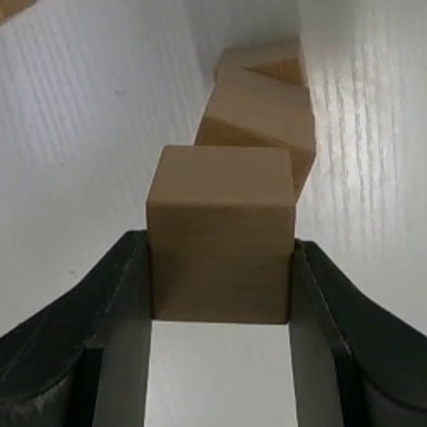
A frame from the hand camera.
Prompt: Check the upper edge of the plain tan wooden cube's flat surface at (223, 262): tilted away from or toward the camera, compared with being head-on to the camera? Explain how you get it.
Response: Normal (right, down, forward): (-0.05, 0.50, -0.86)
Result: toward the camera

